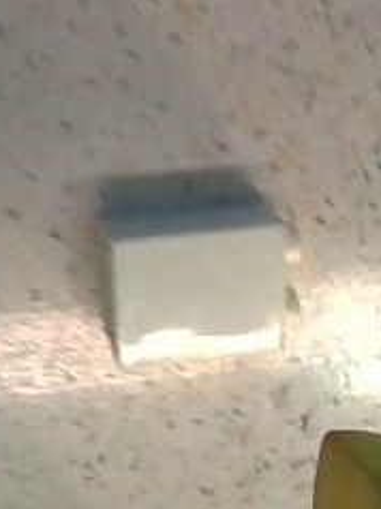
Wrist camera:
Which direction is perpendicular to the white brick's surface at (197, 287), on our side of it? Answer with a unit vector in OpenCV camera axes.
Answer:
x=0.22, y=0.35, z=-0.91
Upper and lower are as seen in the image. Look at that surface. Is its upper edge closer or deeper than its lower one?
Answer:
closer
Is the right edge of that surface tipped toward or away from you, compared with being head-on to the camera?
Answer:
away
